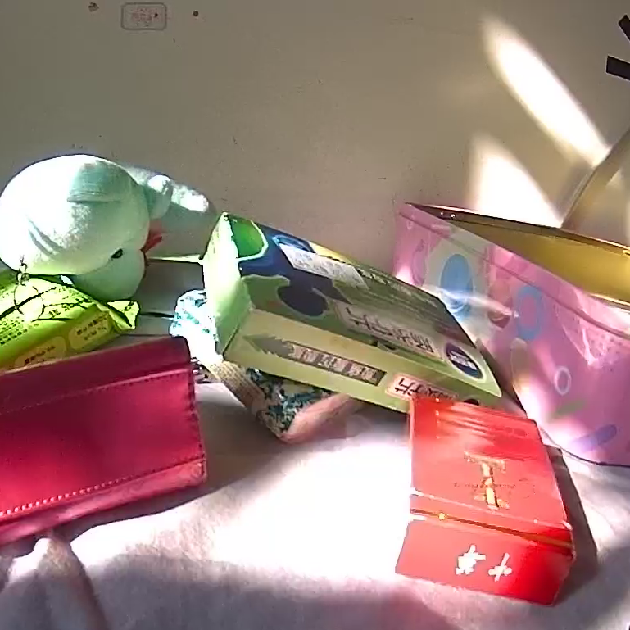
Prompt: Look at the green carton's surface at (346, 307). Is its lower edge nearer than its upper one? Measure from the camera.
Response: Yes

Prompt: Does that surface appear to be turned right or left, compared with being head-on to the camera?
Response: Right

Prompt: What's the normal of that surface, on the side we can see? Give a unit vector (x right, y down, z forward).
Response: x=0.47, y=-0.76, z=-0.45

